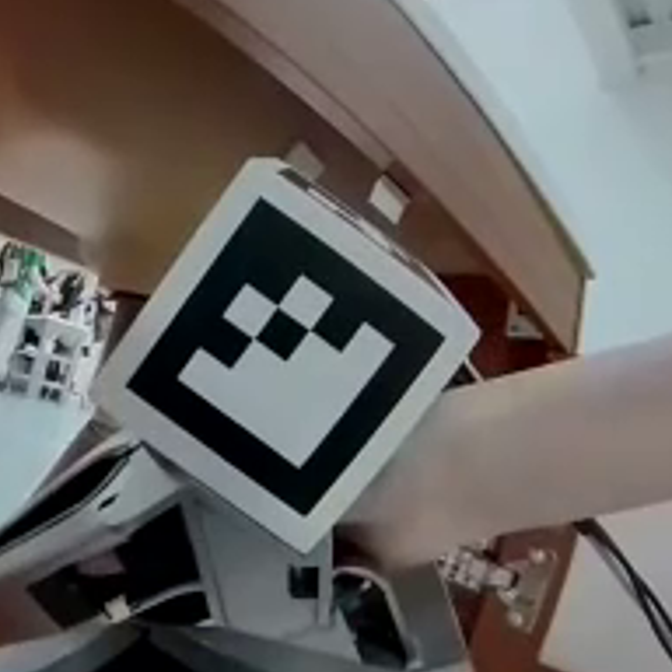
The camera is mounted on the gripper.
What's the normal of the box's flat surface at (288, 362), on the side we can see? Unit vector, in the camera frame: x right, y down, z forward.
(0.20, 0.05, -0.98)
